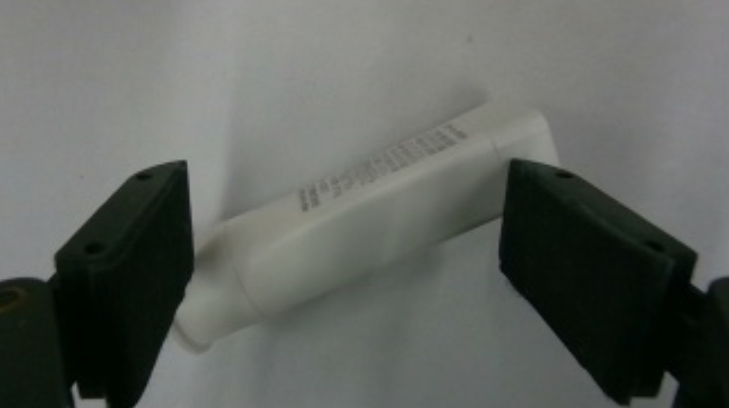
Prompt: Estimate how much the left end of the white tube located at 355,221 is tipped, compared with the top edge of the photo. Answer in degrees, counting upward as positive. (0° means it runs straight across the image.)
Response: -26

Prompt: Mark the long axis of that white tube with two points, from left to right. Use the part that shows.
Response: 166,313 and 548,125

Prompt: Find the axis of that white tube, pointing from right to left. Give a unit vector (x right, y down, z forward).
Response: (-0.89, 0.45, -0.01)

